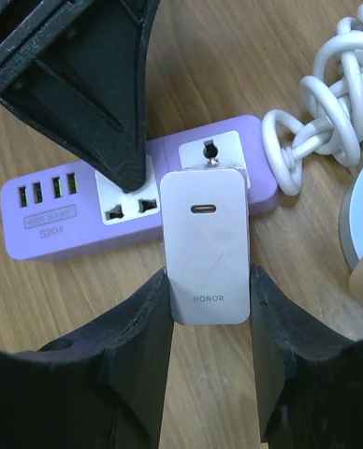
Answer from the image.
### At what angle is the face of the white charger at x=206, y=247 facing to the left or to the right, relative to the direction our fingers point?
0°.

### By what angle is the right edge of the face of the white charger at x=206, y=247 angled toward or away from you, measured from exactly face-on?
Toward me by 3°.

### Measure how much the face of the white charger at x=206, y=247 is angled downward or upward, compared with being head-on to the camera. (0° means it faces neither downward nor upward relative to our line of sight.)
Downward by 12°.

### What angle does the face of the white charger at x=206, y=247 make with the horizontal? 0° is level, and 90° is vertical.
19°.

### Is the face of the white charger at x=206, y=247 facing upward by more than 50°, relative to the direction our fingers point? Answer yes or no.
No.

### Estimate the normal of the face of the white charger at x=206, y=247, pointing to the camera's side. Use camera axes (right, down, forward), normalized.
(-0.12, 0.15, -0.98)

